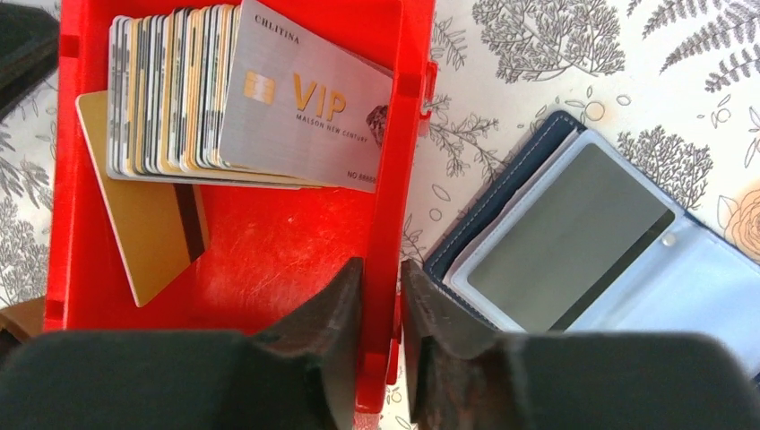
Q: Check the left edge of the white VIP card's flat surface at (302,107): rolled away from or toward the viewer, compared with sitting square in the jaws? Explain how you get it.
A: Normal (right, down, forward): x=0.70, y=0.19, z=-0.69
Line between the fingertips: x=1.00, y=-0.01, z=-0.02
Result: toward
